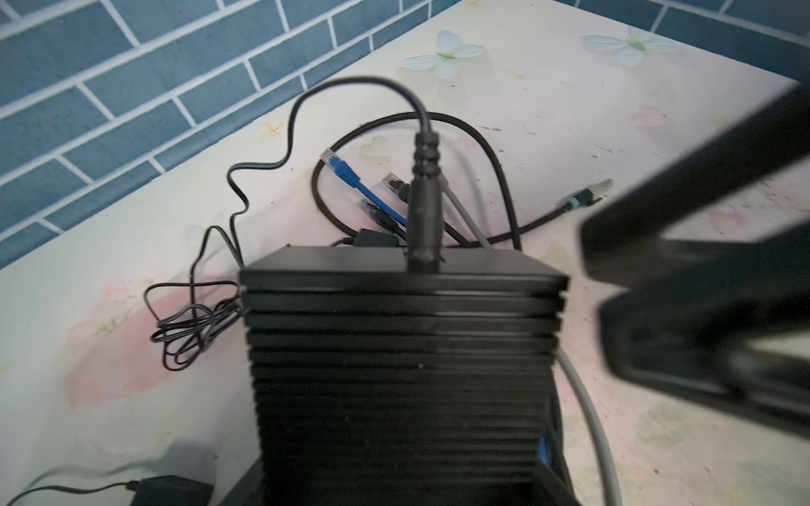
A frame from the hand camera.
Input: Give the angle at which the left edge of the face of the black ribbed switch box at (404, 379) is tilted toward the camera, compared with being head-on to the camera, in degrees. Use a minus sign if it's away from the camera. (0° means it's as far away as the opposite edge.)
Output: 2
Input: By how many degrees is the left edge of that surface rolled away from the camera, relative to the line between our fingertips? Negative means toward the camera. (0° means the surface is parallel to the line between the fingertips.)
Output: 1
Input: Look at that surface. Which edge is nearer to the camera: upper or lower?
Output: The upper edge.
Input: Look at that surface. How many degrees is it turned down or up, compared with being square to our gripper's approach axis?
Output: Up by 12°.
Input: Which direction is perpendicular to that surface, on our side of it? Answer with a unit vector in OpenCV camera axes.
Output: (0.03, 0.17, -0.98)
